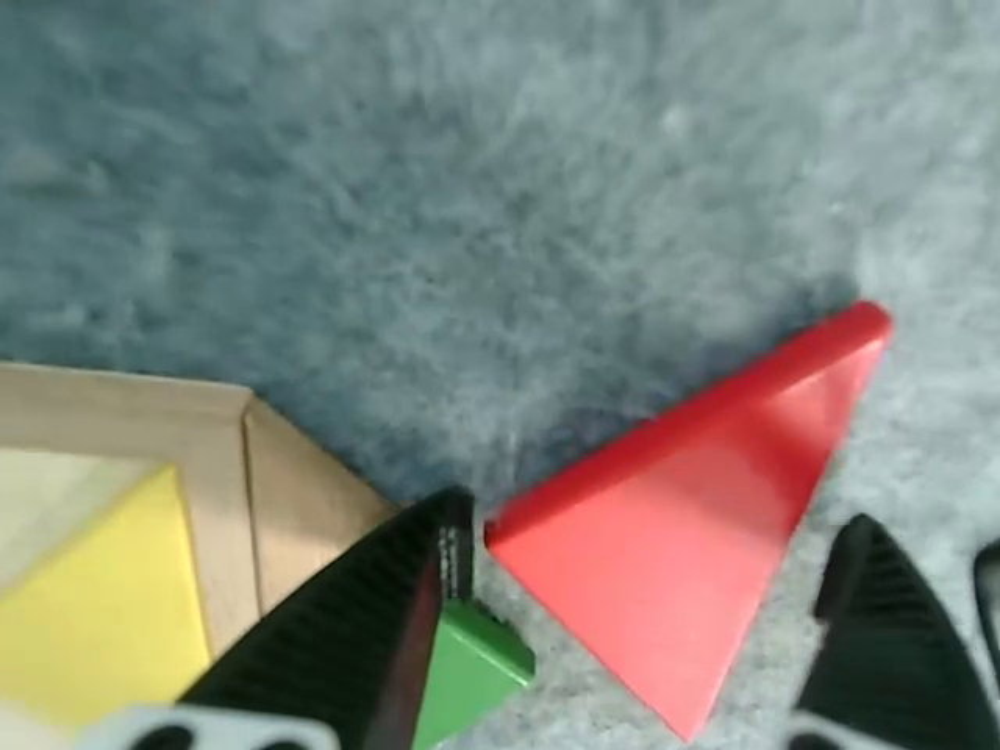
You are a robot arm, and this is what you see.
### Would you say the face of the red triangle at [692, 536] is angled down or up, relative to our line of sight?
Down

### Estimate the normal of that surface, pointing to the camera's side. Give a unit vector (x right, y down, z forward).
x=-0.01, y=0.52, z=-0.86

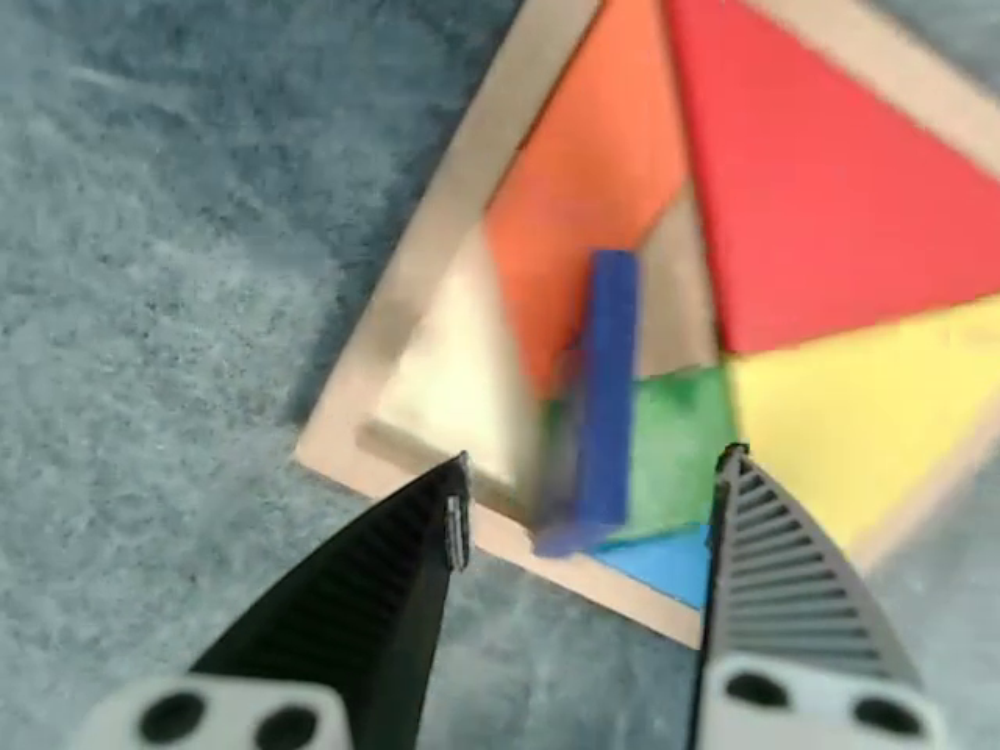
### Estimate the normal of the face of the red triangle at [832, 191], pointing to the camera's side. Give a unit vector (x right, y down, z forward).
x=0.02, y=0.35, z=-0.94

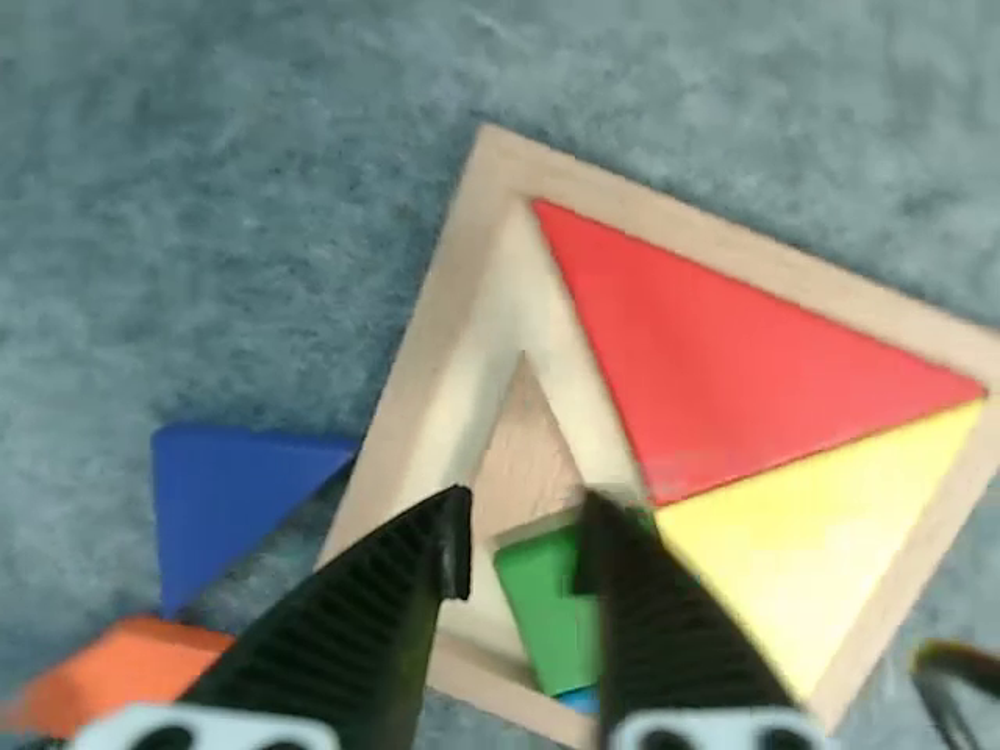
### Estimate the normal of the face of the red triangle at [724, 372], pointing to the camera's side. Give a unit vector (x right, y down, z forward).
x=-0.12, y=0.19, z=-0.97

